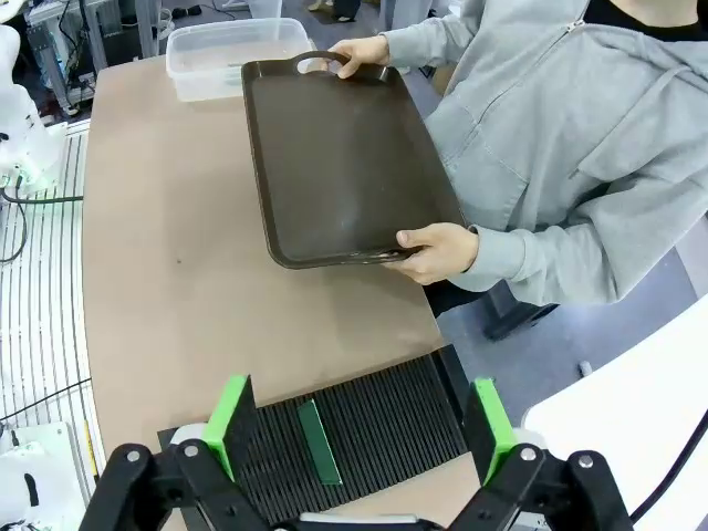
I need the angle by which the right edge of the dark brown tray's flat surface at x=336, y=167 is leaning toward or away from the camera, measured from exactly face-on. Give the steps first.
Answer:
Normal (right, down, forward): x=0.26, y=-0.39, z=-0.88
Result: 16 degrees away from the camera
